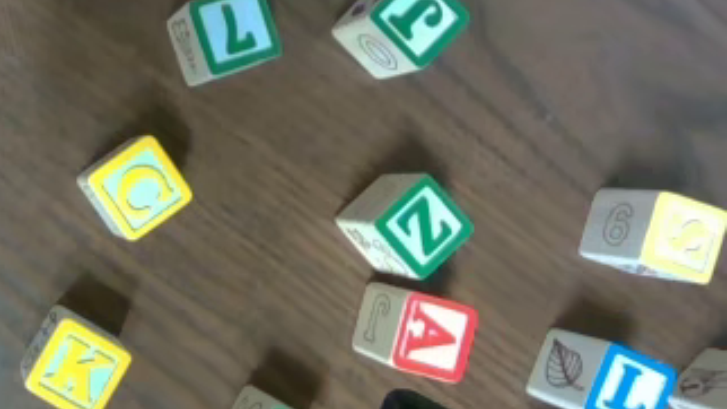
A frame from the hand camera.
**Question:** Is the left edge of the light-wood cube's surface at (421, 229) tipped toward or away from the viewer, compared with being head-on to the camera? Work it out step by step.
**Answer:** Normal (right, down, forward): (0.47, 0.00, -0.88)
Result: Toward the viewer

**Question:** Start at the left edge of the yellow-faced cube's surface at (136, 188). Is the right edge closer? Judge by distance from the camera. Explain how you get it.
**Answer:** Normal (right, down, forward): (0.47, 0.03, -0.88)
Result: No

